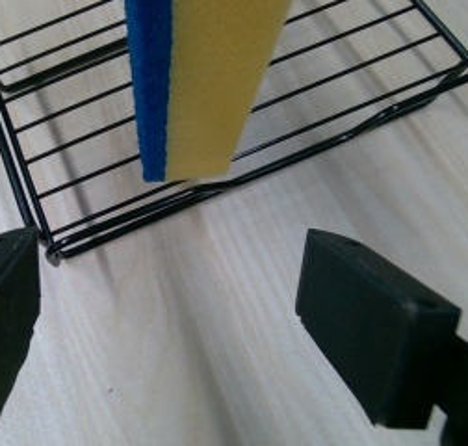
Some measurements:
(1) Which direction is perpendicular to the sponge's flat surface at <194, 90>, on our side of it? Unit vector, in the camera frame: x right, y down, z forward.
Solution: [0.12, 0.90, -0.42]
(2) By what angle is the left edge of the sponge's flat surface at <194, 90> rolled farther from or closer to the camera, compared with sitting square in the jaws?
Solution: 1° closer
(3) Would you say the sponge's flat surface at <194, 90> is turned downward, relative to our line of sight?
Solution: yep
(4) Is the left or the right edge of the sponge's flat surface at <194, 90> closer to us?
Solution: left
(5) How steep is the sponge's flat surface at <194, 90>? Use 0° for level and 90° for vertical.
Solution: 84°
